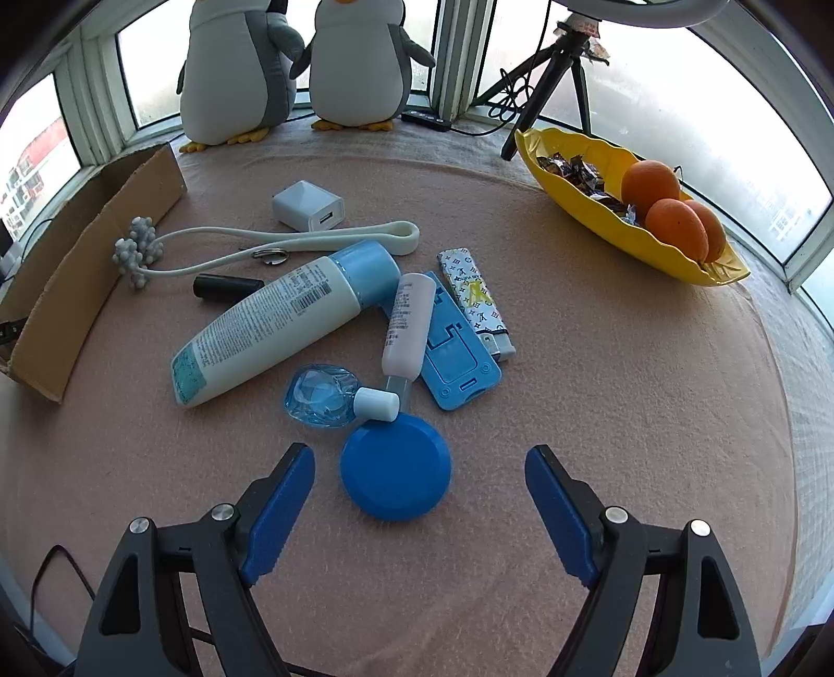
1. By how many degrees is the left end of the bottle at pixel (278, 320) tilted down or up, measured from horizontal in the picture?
down by 31 degrees
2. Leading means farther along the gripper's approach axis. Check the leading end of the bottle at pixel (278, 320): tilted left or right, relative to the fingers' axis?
right
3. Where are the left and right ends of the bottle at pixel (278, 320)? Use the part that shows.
(171, 392) and (394, 259)
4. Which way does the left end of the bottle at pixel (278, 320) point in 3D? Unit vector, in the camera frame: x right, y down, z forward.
x=-0.82, y=0.48, z=-0.30
